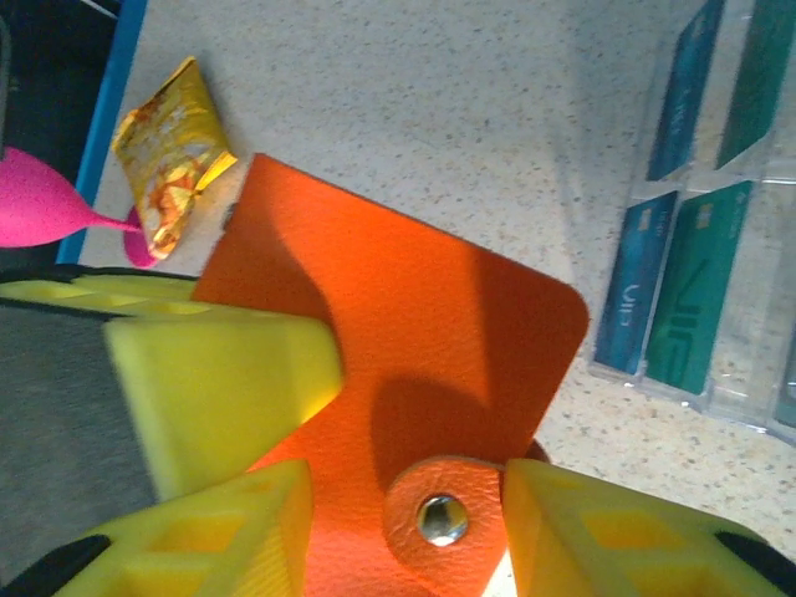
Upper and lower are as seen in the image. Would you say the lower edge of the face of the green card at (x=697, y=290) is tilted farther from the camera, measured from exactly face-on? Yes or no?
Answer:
No.
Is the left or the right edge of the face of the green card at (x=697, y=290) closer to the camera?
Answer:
Right.
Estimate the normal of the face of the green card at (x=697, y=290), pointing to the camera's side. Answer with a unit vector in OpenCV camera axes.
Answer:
(-0.97, -0.23, -0.03)
